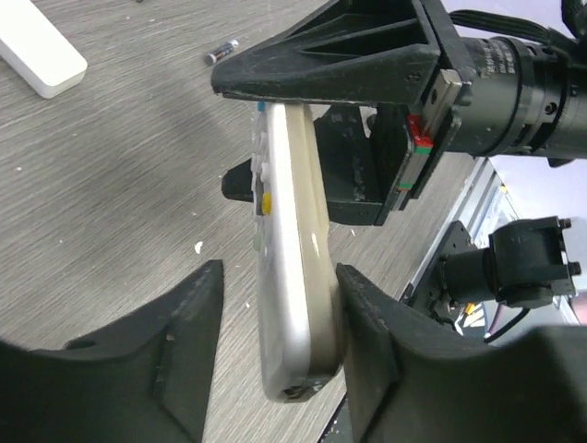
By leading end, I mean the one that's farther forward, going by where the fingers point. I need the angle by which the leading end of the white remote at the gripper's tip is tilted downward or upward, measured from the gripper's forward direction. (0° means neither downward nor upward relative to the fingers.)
Up by 12 degrees.

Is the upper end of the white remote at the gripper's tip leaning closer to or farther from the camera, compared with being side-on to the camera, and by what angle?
Farther by 28 degrees.

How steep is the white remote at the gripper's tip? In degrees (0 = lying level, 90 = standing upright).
9 degrees.

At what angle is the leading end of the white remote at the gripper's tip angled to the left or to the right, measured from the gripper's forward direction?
Left by 4 degrees.

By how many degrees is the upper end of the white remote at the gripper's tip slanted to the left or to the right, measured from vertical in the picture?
Left by 5 degrees.

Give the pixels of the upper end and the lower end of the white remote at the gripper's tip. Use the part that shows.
(x=281, y=102) and (x=305, y=400)

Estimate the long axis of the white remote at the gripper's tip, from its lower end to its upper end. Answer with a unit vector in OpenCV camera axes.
[-0.07, -0.88, 0.47]

